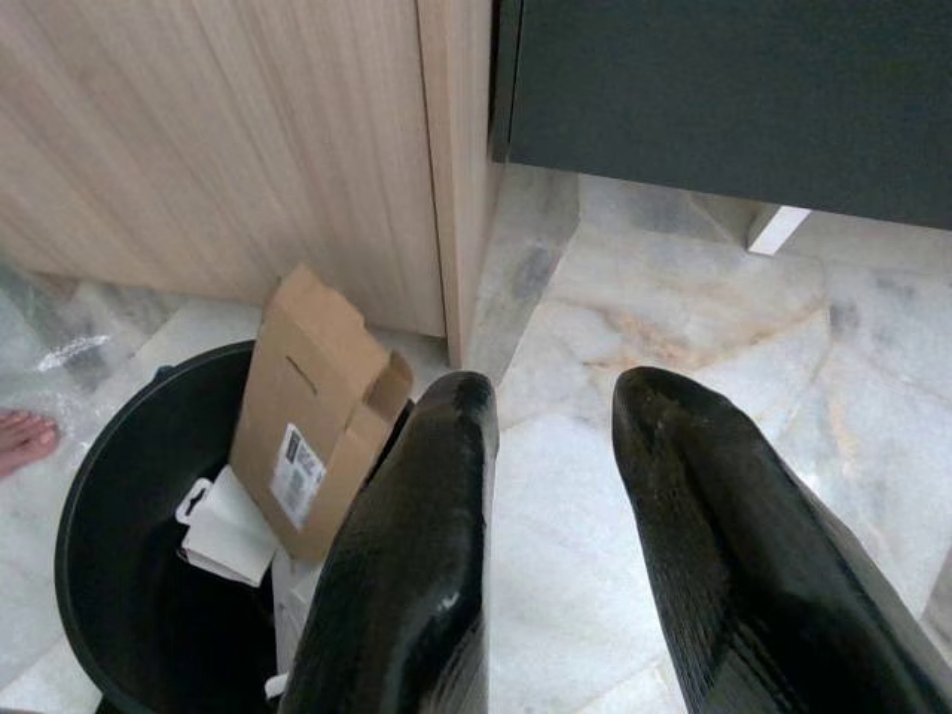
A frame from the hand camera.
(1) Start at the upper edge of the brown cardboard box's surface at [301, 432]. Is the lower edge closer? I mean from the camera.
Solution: no
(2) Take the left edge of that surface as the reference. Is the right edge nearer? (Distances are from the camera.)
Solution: yes
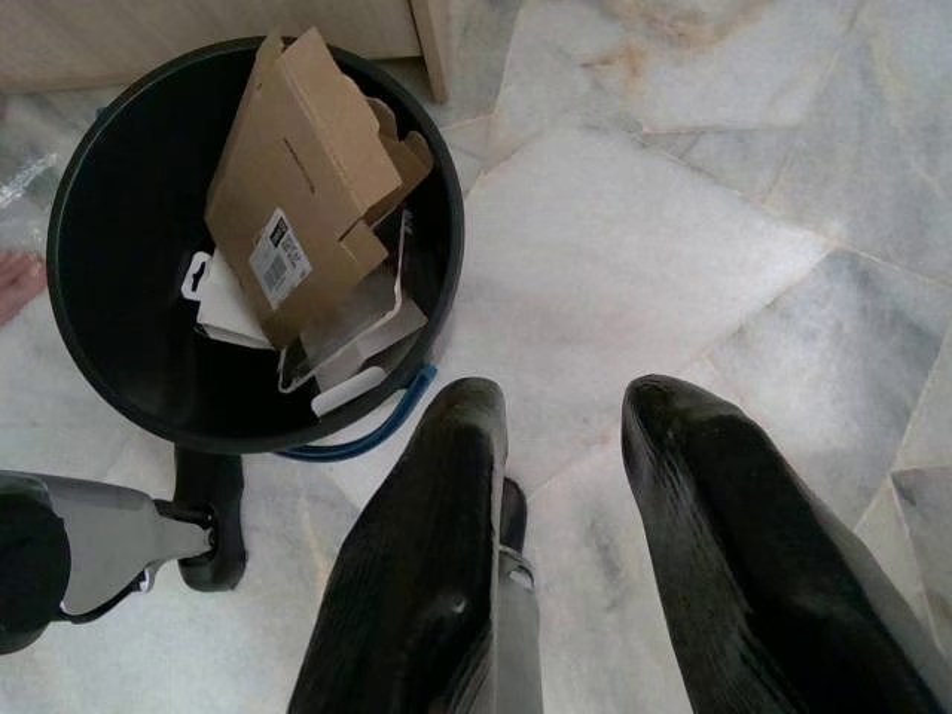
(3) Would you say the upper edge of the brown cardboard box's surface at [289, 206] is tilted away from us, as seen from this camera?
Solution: no
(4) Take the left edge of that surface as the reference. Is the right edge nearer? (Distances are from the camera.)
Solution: yes
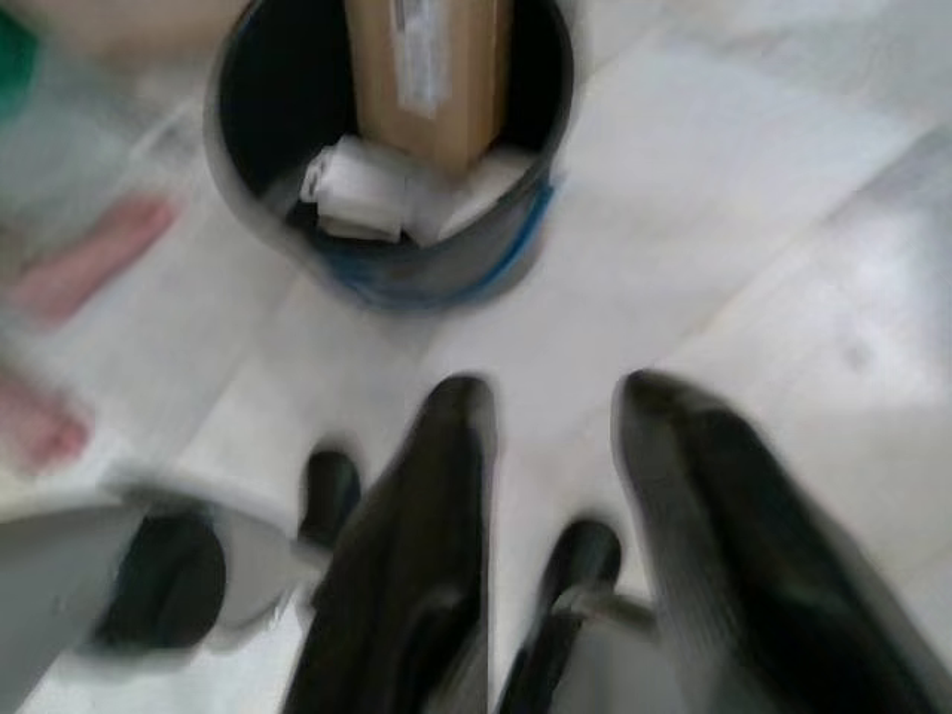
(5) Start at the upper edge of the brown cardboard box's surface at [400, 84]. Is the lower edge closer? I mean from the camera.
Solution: no
